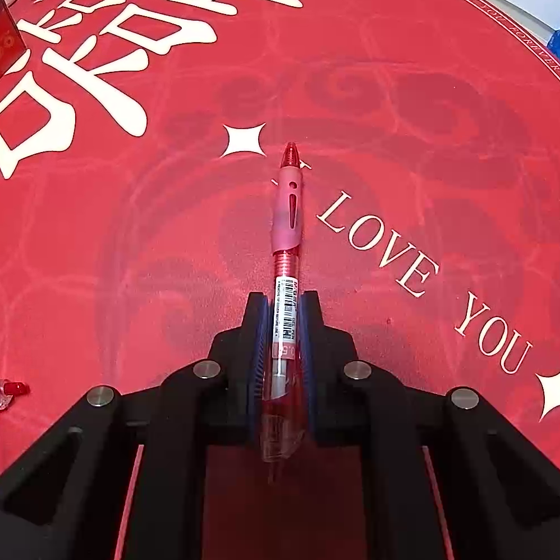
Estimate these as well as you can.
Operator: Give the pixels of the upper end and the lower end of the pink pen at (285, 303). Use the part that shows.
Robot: (289, 142) and (281, 462)
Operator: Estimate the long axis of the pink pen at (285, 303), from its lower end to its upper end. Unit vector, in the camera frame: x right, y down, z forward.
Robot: (0.03, -0.96, 0.29)
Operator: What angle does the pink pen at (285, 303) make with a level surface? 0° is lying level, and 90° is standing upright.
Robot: 1 degree.
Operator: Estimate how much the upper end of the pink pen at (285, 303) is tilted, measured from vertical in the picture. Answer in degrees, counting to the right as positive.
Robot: 1
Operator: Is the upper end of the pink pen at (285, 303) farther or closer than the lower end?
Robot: Farther.
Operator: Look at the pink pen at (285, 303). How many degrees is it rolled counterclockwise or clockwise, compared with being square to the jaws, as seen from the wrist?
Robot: Clockwise by 2 degrees.
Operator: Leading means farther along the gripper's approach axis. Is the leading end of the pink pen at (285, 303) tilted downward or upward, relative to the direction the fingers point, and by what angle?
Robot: Upward by 47 degrees.
